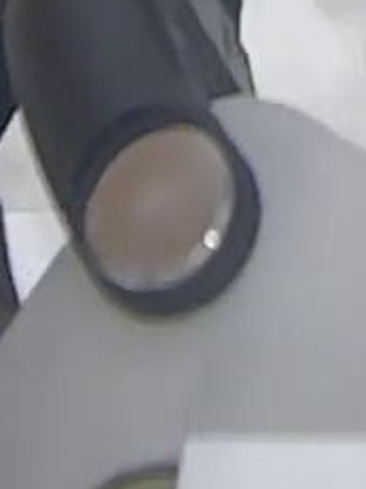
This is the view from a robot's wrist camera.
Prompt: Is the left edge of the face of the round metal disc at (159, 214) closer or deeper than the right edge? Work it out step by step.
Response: Normal (right, down, forward): (-0.30, -0.39, -0.87)
Result: deeper

